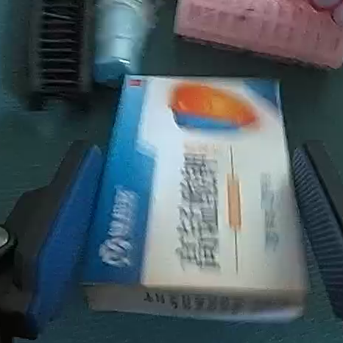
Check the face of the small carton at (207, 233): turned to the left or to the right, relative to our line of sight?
To the right
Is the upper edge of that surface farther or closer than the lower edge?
Farther
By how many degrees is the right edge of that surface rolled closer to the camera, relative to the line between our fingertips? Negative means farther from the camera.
-9
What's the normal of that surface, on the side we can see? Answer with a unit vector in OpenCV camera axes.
(0.13, -0.49, -0.86)
